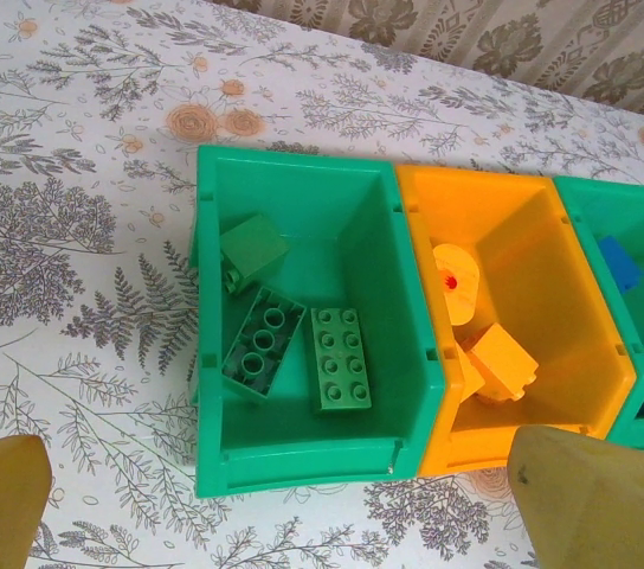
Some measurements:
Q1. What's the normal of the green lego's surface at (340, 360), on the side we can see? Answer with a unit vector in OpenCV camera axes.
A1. x=0.25, y=-0.42, z=-0.87

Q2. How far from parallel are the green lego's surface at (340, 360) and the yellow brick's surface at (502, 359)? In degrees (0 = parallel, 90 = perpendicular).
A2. 2°.

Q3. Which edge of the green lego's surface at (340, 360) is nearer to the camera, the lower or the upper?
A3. Lower.

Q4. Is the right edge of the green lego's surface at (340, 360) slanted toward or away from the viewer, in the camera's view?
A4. Away.

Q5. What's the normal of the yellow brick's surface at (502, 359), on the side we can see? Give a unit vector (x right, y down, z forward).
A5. x=0.28, y=-0.42, z=-0.86

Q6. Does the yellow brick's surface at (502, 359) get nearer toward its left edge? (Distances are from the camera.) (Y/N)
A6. Y

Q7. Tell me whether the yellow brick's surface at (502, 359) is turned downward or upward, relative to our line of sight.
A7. Up.

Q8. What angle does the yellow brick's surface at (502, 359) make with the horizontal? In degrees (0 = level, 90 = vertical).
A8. 2°.

